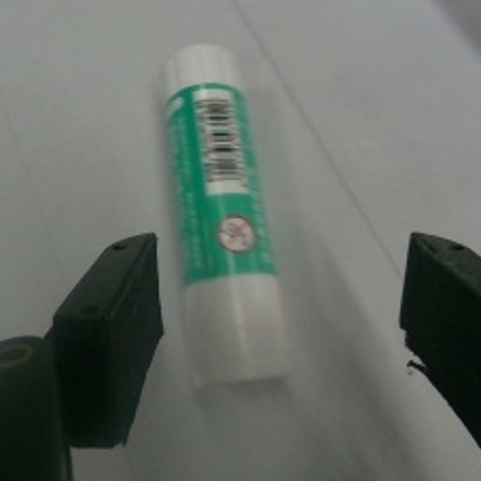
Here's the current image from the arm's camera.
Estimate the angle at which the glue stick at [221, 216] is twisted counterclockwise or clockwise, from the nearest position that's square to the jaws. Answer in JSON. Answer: {"direction": "counterclockwise", "degrees": 9}
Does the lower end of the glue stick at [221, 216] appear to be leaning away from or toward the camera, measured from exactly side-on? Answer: toward
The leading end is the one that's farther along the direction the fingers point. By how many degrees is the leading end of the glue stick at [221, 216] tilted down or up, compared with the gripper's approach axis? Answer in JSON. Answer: {"direction": "up", "degrees": 55}
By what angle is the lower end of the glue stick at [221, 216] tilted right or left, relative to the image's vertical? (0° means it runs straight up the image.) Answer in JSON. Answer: {"direction": "right", "degrees": 7}
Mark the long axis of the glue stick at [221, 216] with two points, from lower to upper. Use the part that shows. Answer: [241, 381] and [201, 46]
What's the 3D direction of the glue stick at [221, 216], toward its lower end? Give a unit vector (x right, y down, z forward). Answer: x=0.12, y=0.95, z=-0.29
